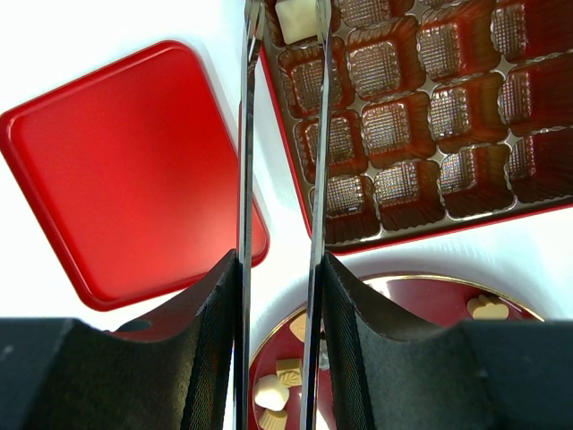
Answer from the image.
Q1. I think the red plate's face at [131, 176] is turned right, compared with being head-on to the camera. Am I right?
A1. no

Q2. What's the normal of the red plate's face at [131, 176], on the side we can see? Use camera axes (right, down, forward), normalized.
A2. [-0.09, 0.27, -0.96]

